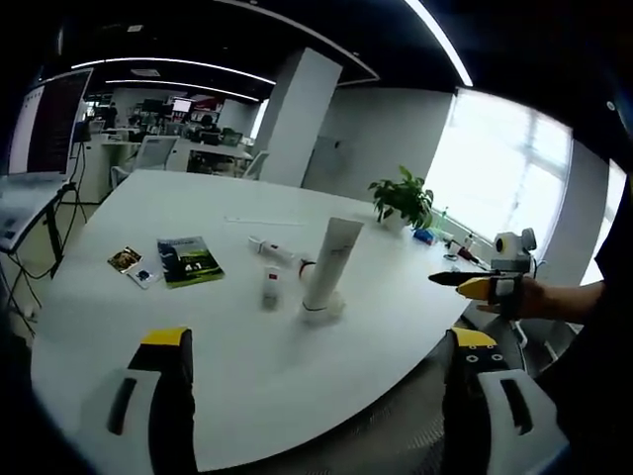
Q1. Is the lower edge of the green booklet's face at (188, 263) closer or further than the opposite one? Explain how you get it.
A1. Normal (right, down, forward): (0.32, -0.87, -0.38)
Result: closer

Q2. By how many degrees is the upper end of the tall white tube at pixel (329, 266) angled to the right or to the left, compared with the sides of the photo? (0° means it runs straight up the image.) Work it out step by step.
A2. Ends: upper (349, 217); lower (309, 314)
Result: 22 deg right

